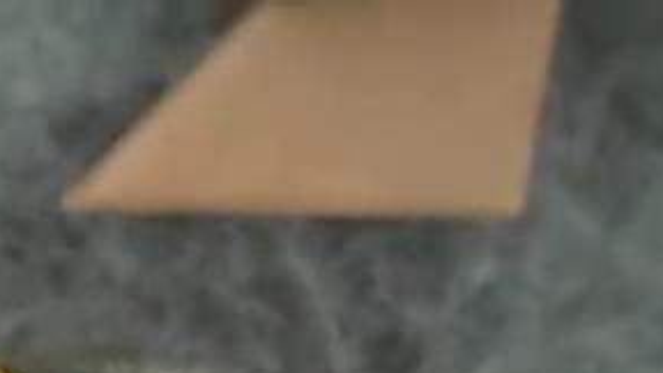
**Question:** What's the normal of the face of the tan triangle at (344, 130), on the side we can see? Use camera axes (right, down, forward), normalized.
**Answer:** [0.19, 0.19, -0.96]

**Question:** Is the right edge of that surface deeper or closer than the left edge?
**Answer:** deeper

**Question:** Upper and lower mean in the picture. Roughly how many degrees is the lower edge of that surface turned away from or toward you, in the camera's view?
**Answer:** away by 8 degrees

